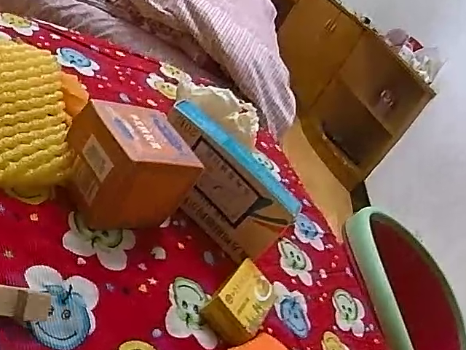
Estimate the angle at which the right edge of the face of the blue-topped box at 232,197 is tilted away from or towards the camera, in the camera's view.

towards the camera by 20°

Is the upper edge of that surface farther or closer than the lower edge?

closer

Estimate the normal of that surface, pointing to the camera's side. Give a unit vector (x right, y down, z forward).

[-0.31, 0.30, -0.90]

